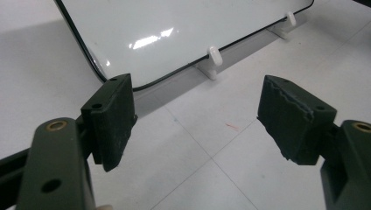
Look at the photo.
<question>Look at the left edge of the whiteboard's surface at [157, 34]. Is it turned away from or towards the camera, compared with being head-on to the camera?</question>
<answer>Towards the camera</answer>
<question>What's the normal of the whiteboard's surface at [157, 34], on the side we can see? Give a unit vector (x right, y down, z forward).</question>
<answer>[0.52, -0.02, -0.85]</answer>
